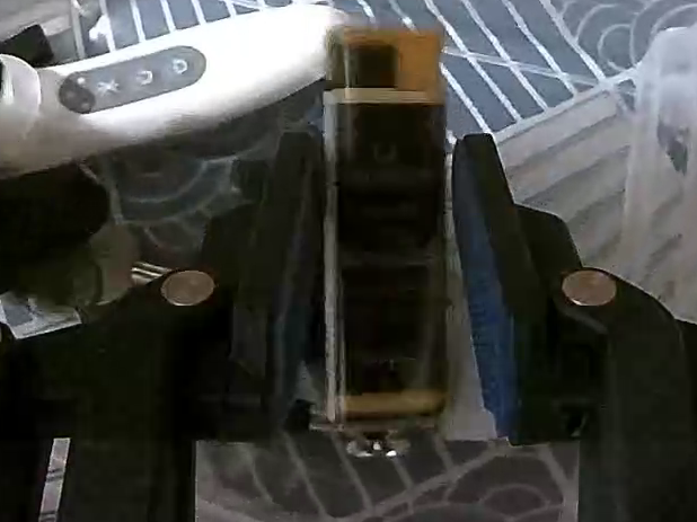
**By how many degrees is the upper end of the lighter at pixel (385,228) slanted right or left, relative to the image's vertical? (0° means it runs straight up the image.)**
1 deg left

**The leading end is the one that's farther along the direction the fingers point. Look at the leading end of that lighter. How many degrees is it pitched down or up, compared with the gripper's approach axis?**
45 deg up

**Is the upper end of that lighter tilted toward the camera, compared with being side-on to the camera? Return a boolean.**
False

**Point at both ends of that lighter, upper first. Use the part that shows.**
(382,26) and (388,428)

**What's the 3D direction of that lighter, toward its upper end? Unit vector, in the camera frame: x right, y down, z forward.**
x=0.00, y=-0.99, z=0.14

